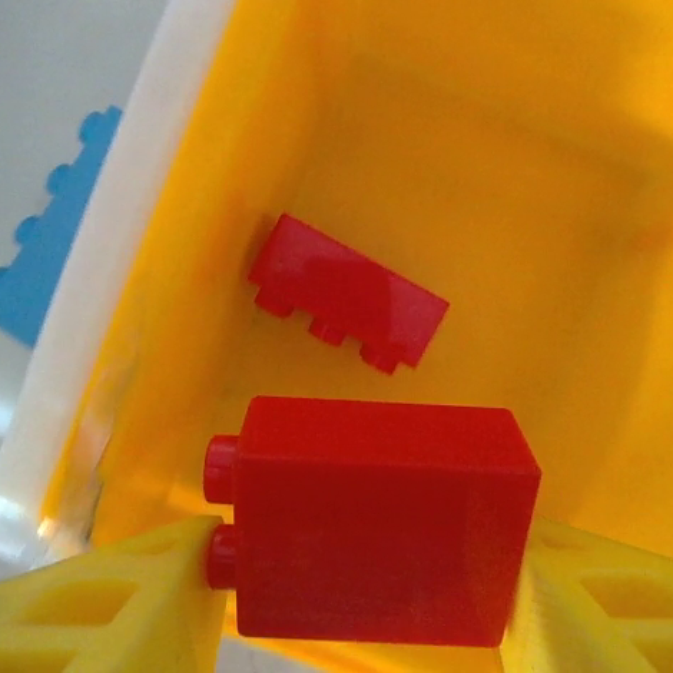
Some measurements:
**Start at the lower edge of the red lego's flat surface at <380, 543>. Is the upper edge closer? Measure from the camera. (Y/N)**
Y

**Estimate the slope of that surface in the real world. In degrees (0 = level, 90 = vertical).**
14 degrees

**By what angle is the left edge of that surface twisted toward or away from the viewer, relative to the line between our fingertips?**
Away by 2 degrees

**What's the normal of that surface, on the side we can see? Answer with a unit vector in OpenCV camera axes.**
x=-0.06, y=0.31, z=-0.95

